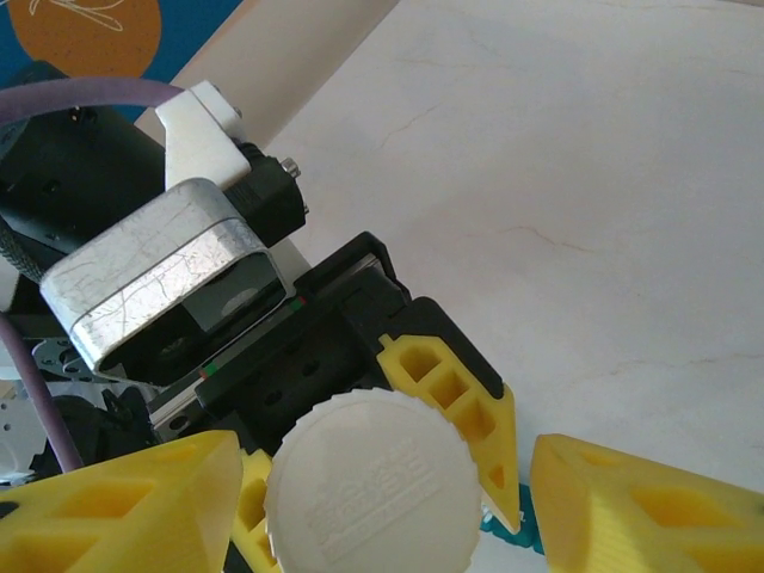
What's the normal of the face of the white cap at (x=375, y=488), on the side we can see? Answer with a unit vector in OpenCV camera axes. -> x=0.02, y=-0.29, z=-0.96
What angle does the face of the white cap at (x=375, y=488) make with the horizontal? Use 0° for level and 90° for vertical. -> 29 deg
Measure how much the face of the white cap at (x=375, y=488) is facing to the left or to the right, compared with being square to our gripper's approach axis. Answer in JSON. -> {"direction": "right", "degrees": 2}
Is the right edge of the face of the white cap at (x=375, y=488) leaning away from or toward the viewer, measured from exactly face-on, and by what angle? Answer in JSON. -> {"direction": "none", "degrees": 0}
